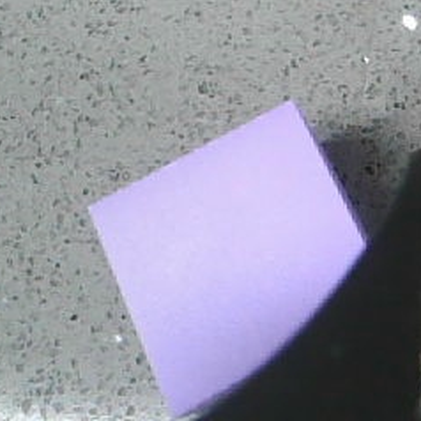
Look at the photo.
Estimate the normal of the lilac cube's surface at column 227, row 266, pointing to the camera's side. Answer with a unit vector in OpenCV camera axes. x=-0.24, y=-0.12, z=-0.96
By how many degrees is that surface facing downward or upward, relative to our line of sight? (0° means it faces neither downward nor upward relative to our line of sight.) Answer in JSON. {"direction": "up", "degrees": 4}
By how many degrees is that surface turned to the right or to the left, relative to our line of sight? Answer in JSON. {"direction": "left", "degrees": 13}
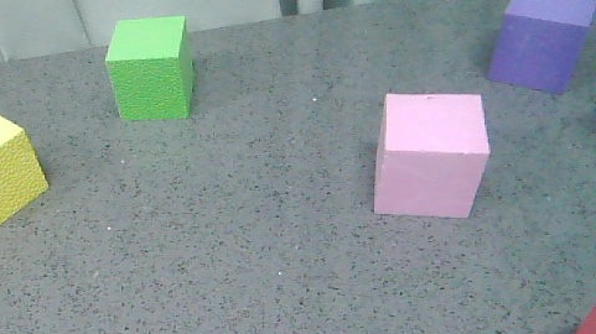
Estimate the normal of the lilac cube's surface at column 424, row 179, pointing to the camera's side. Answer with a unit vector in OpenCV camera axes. x=-0.11, y=0.67, z=-0.73
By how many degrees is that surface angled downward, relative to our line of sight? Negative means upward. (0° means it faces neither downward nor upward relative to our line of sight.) 44
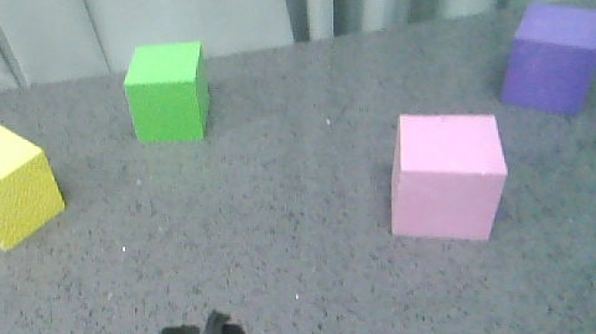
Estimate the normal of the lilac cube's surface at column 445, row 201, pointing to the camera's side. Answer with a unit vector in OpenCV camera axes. x=-0.12, y=0.63, z=-0.77
